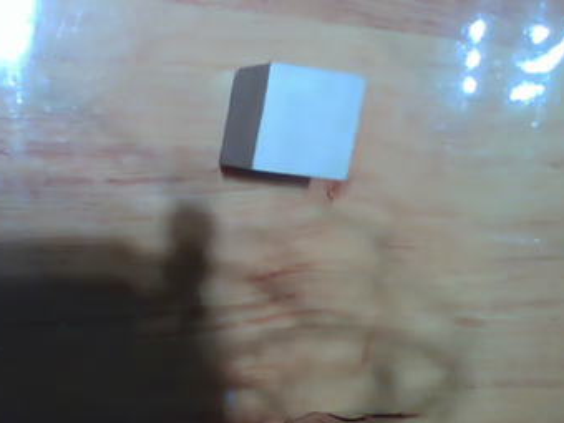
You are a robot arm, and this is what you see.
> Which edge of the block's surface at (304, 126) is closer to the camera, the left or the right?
left
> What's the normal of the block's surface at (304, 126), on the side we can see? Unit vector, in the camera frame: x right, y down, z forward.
(0.39, 0.13, -0.91)
